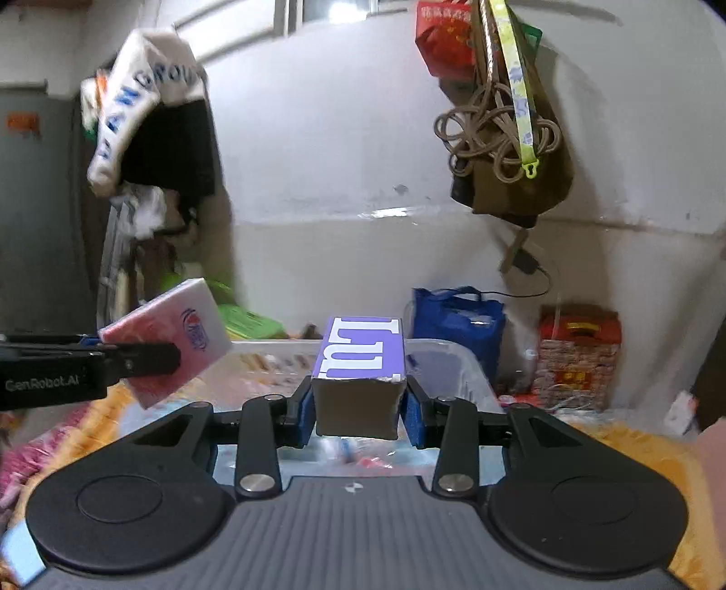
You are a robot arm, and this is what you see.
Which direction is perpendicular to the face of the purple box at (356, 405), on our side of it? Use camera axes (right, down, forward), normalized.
[-0.01, 0.37, -0.93]
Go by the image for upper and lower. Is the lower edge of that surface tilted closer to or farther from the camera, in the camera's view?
Farther from the camera
